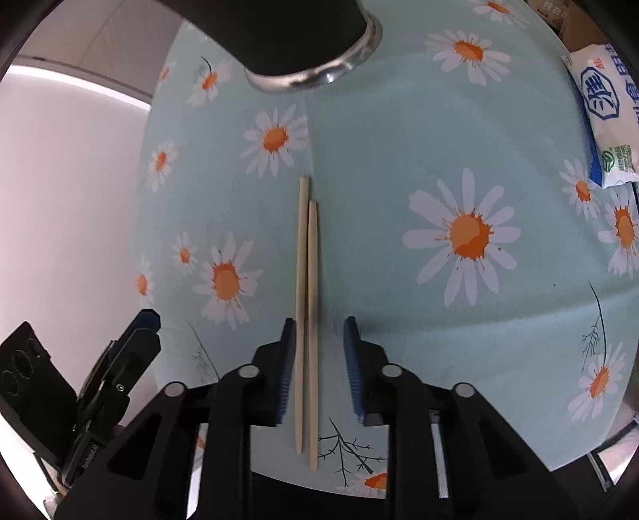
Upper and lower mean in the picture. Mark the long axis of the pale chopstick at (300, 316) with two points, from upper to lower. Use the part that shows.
(304, 176) and (299, 453)

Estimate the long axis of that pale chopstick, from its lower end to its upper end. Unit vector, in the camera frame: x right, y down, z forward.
x=0.03, y=-1.00, z=-0.01

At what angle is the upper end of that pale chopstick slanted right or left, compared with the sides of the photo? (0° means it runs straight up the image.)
Right by 1 deg.

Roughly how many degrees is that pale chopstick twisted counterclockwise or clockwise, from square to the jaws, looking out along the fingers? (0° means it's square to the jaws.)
Clockwise by 2 deg.

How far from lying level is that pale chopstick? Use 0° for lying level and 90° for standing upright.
1 deg.

